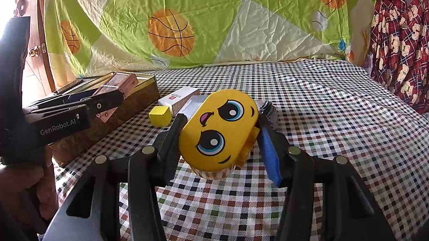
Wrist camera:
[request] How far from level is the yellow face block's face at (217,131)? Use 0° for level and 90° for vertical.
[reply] 27°
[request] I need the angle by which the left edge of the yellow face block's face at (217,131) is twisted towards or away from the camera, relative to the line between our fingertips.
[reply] Away by 2°
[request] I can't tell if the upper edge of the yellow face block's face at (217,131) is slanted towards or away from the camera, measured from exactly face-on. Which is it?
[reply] Away
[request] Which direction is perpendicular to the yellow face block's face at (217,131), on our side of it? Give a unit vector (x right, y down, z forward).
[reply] (-0.05, -0.47, -0.88)
